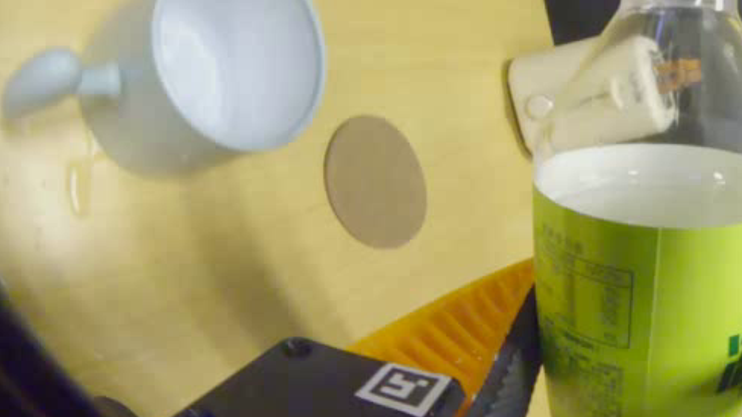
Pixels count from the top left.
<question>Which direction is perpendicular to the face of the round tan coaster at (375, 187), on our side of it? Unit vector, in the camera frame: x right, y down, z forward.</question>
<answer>[0.77, -0.02, -0.63]</answer>
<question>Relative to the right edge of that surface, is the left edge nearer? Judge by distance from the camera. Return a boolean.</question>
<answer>true</answer>
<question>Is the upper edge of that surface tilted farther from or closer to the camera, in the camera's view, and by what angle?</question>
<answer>farther from the camera by 4°</answer>
